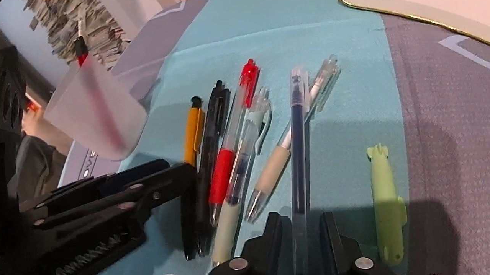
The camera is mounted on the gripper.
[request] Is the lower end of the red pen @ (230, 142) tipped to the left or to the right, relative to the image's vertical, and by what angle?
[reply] 15 degrees left
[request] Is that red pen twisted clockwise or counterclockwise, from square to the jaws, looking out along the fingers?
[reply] CW
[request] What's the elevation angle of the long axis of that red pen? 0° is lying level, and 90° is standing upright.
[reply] 1 degree
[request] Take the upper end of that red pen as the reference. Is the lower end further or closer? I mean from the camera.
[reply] Closer
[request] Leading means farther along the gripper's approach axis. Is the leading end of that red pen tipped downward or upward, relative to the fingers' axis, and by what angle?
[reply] 51 degrees up
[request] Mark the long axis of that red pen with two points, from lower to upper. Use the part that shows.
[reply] (210, 226) and (255, 60)
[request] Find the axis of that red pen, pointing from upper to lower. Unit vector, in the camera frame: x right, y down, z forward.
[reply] (-0.21, 0.87, -0.45)
